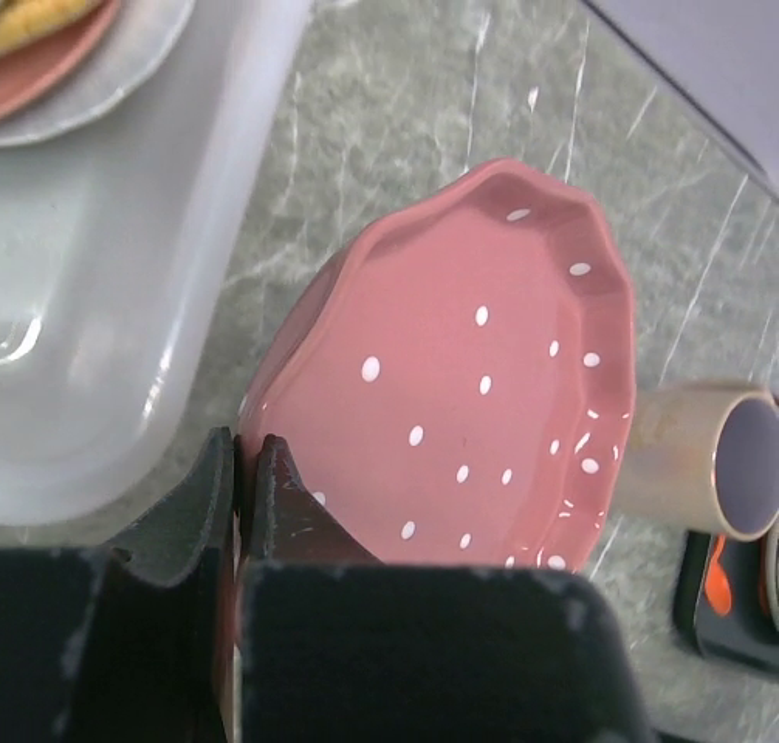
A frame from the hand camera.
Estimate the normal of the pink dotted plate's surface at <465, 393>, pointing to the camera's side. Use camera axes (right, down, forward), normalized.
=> (0.62, 0.15, -0.77)
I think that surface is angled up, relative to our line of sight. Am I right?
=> no
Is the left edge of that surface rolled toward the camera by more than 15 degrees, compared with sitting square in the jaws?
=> yes
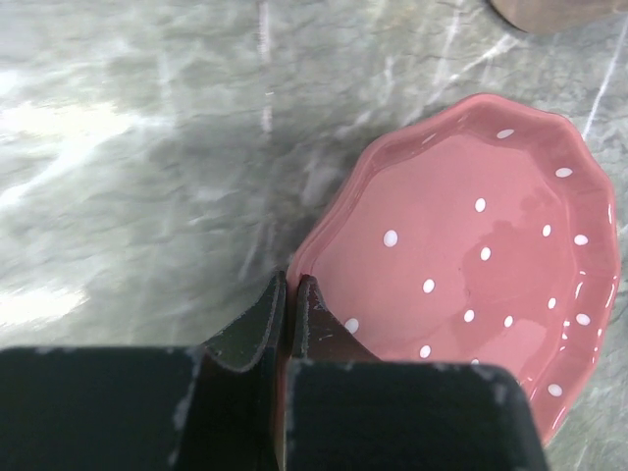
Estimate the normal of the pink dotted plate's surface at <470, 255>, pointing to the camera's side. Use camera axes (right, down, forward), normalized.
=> (0.38, 0.14, -0.92)
